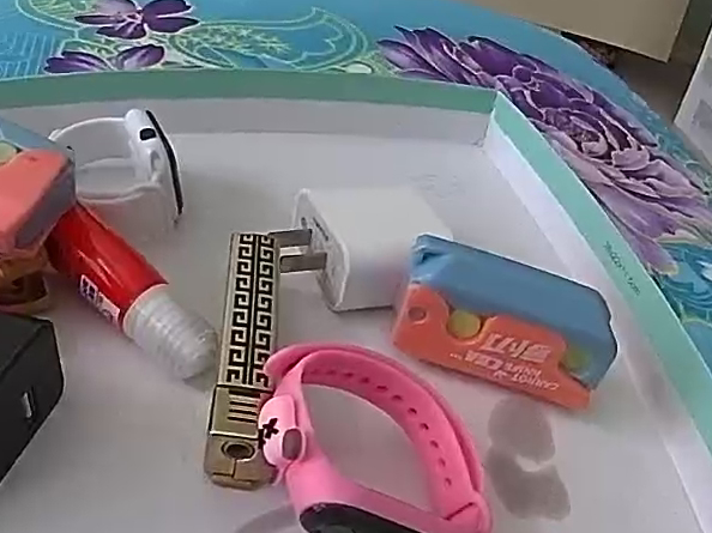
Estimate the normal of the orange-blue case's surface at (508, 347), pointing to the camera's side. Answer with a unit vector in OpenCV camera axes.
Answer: (-0.08, 0.55, -0.83)
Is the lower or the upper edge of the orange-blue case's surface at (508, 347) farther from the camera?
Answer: Lower.
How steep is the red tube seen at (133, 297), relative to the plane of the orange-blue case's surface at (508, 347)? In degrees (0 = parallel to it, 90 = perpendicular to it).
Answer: 28°.
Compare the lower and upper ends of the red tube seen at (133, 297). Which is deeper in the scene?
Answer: Upper.
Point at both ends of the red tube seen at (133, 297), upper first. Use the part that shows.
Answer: (57, 222) and (207, 374)
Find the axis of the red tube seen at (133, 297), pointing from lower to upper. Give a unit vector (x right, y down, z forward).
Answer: (-0.71, -0.68, 0.18)
